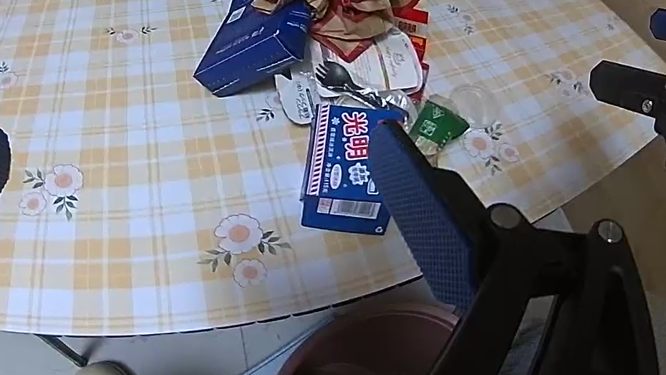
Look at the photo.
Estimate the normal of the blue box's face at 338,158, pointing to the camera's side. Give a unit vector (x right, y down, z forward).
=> [0.14, -0.22, -0.97]
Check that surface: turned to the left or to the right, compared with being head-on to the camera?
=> to the right
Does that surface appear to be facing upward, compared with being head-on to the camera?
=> yes
